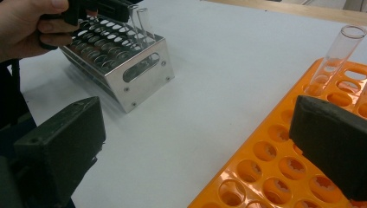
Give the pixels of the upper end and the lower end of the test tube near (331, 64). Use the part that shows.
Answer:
(358, 26) and (310, 95)
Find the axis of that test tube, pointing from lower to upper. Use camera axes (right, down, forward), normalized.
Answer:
[-0.24, -0.46, -0.85]
